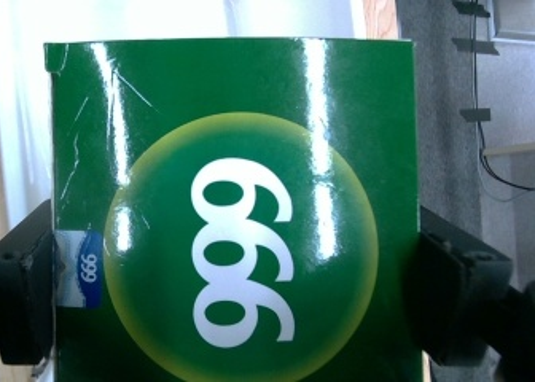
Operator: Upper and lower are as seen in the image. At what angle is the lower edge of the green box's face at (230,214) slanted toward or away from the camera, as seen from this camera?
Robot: 6° away from the camera
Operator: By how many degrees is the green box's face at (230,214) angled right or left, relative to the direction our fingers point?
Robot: 1° left
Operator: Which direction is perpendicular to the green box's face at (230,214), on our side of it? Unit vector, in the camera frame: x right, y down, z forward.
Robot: x=0.19, y=0.04, z=-0.98
